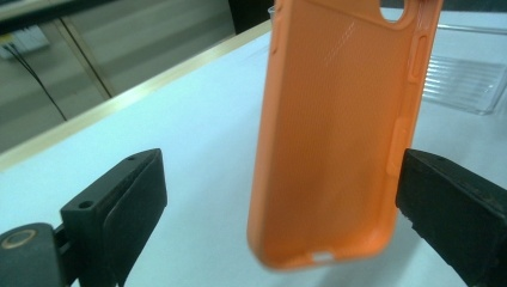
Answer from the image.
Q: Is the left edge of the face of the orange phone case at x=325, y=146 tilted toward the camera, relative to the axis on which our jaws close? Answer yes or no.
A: yes
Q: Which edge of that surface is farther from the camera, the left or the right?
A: the right edge
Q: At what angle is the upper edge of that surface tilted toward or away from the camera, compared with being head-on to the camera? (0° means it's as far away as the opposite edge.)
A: 6° toward the camera
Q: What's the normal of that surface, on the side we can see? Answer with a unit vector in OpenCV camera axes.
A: (0.33, 0.08, -0.94)
